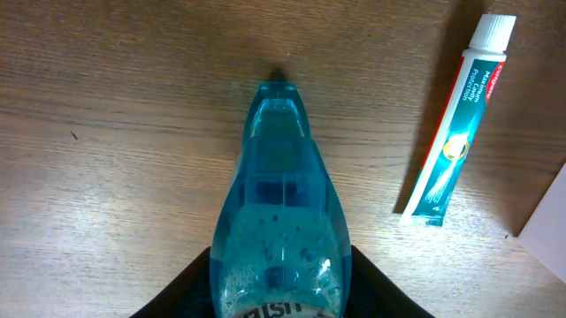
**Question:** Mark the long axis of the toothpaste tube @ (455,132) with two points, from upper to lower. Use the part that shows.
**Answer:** (503,15) and (416,229)

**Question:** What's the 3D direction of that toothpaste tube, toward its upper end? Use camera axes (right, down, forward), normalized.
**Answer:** [0.08, -0.87, -0.49]

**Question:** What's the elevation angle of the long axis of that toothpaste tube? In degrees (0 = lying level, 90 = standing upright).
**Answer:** 5 degrees

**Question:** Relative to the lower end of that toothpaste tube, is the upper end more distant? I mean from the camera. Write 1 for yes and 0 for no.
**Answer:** 0

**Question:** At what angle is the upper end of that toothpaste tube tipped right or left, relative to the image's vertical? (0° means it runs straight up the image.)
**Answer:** right by 22 degrees

